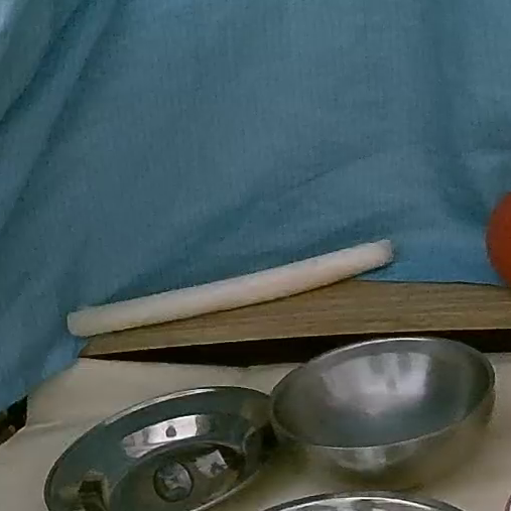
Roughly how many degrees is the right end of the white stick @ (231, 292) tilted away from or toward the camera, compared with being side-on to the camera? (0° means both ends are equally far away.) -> Toward the camera by 15°
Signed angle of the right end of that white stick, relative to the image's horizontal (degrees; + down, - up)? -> -13
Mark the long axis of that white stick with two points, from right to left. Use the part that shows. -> (395, 258) and (69, 334)
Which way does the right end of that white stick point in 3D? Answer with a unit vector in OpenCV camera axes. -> (0.95, -0.22, -0.20)
